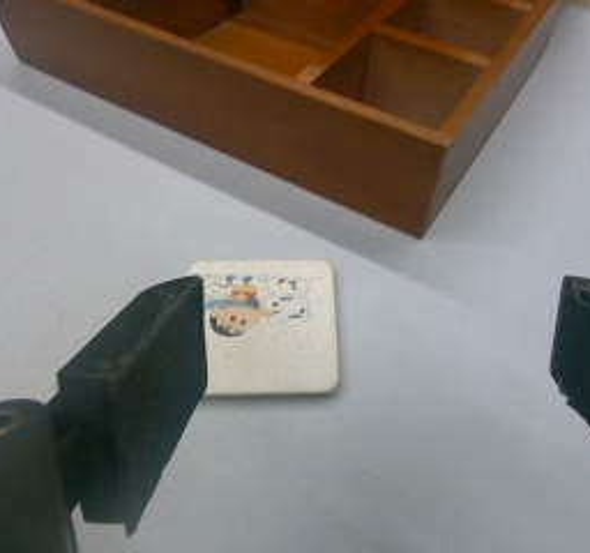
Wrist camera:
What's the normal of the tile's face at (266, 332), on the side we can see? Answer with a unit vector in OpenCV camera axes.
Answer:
[-0.02, -0.60, -0.80]
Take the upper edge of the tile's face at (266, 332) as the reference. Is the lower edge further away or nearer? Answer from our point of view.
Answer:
Nearer
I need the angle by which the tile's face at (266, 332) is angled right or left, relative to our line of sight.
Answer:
5° left
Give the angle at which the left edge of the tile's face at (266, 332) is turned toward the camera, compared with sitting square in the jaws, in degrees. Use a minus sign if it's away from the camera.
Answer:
2
